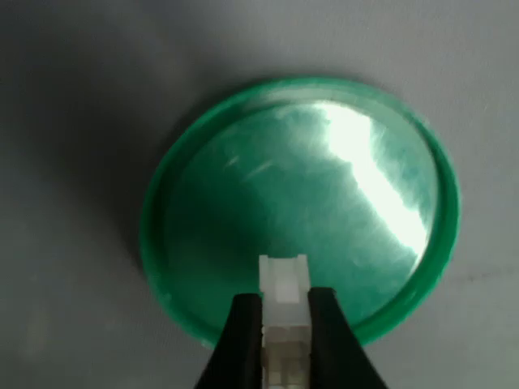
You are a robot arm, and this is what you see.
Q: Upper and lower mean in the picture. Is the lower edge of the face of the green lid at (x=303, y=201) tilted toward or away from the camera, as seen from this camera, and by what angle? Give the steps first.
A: Normal (right, down, forward): x=0.06, y=0.43, z=-0.90
Result: 26° away.
